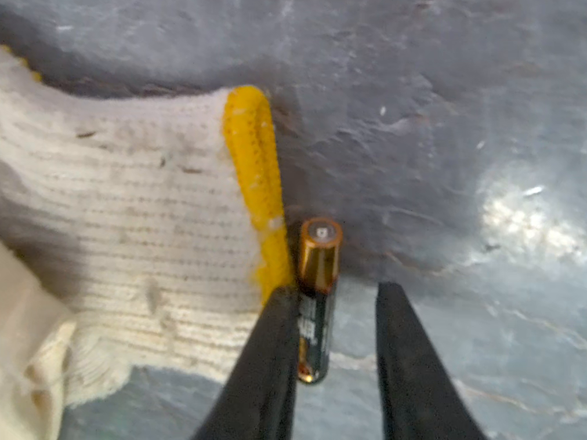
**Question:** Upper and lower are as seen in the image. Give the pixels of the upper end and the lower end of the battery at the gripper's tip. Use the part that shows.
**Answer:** (324, 217) and (312, 384)

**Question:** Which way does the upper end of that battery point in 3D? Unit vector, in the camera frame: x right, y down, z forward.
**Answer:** (0.04, -0.85, -0.52)

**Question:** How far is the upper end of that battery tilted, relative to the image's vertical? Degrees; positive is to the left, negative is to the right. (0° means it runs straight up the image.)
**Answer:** -4

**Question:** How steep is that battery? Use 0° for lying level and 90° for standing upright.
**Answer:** 5 deg.

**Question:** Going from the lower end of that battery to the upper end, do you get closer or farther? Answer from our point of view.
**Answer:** Closer.

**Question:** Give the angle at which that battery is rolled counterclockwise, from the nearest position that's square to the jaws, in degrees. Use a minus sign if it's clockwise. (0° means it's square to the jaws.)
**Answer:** -4

